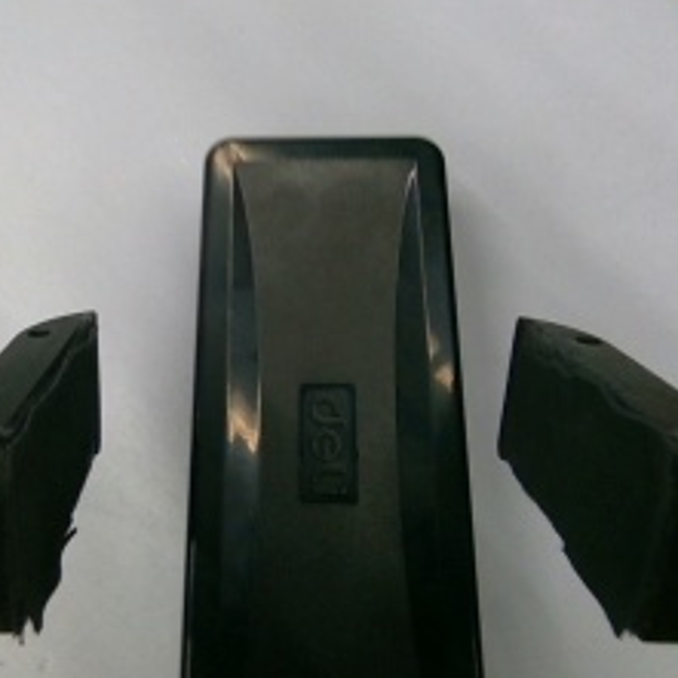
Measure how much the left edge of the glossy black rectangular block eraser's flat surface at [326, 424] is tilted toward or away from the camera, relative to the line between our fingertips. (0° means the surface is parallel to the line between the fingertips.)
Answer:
4° away
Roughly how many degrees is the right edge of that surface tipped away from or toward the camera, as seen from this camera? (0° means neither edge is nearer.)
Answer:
4° away
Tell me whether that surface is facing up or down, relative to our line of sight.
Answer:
up
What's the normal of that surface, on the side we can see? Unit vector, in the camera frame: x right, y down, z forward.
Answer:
[0.08, -0.27, -0.96]
